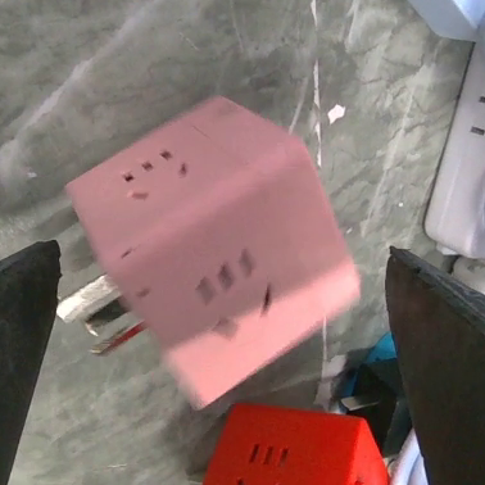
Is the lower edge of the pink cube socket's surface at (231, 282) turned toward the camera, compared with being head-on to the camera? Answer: nope
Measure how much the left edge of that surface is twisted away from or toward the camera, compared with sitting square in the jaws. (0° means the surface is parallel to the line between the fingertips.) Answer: 23° toward the camera
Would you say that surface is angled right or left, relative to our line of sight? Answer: right
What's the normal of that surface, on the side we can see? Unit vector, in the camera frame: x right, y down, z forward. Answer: [0.39, 0.32, -0.87]
